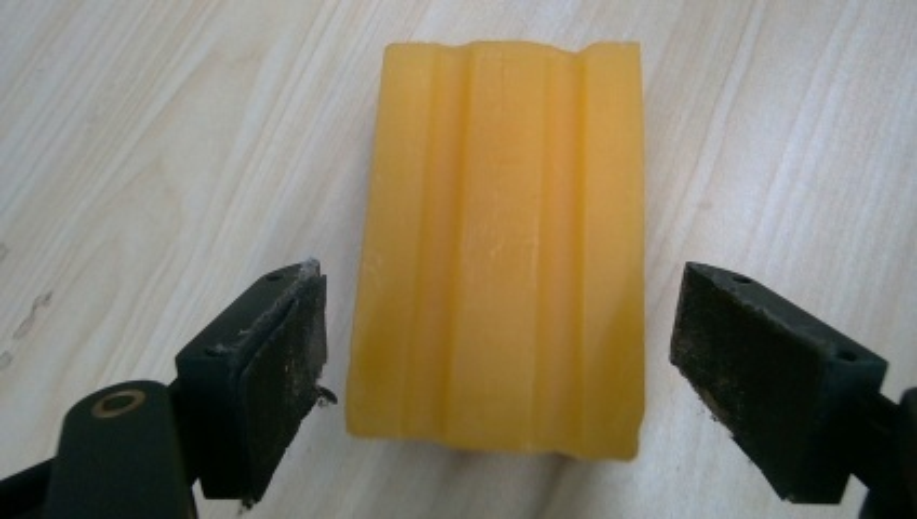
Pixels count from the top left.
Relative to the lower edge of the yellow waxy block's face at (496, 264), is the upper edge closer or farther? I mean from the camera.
farther

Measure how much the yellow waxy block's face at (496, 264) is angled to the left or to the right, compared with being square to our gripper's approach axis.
left by 5 degrees

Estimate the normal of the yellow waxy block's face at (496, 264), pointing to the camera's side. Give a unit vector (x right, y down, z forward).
x=-0.08, y=-0.17, z=-0.98

